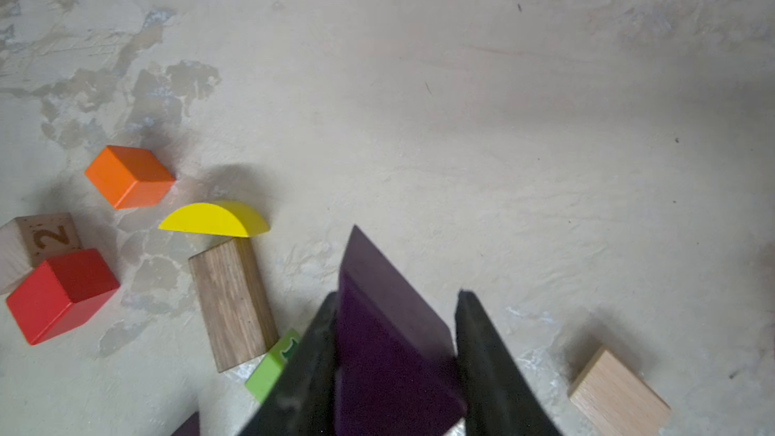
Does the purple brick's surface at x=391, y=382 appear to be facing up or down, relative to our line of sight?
down
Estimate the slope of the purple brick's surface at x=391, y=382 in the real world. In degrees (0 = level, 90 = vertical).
13 degrees
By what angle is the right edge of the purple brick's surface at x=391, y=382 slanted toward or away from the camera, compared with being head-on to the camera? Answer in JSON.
{"direction": "toward", "degrees": 3}
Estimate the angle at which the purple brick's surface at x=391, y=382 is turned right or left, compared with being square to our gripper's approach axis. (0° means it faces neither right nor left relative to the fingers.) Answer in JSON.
{"direction": "none", "degrees": 0}
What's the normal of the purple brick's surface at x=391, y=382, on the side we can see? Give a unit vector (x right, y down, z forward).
x=-0.05, y=0.31, z=-0.95
